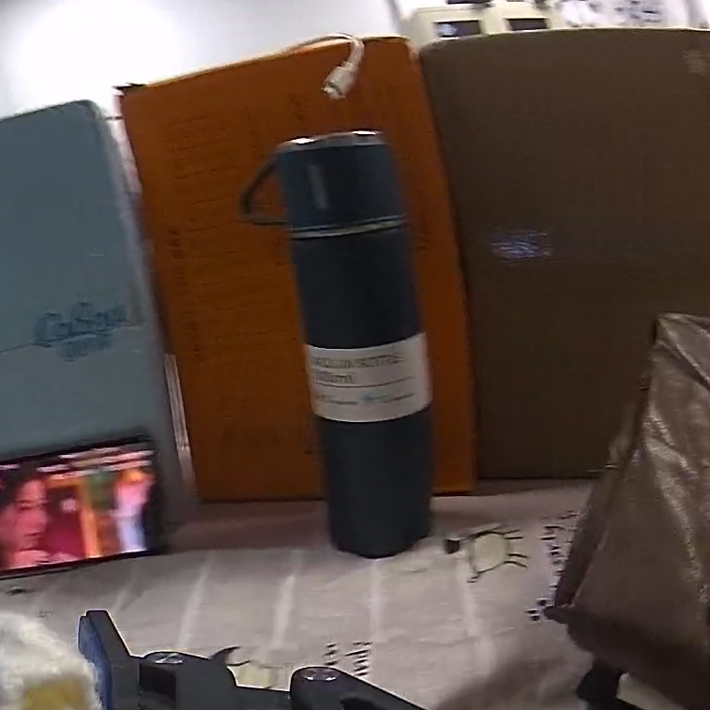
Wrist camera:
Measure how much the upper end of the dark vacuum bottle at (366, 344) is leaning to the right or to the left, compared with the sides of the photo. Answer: To the left by 8°
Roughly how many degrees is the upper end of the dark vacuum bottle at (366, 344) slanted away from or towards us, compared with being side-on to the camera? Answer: Towards us by 13°
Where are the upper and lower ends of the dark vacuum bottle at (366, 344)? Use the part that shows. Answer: (325, 135) and (385, 557)
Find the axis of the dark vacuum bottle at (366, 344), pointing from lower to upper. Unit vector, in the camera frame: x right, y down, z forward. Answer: [-0.13, -0.97, -0.22]
